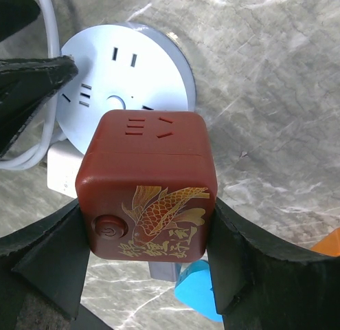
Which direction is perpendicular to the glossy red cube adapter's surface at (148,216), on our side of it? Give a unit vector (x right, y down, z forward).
[0.00, 0.61, -0.79]
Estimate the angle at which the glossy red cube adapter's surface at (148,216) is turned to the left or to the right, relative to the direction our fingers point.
1 degree left.
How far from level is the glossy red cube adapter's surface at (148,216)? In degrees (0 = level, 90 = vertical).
16 degrees.
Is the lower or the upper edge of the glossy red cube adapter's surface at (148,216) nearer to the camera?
Upper.
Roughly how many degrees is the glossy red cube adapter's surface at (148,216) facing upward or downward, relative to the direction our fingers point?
13 degrees up.
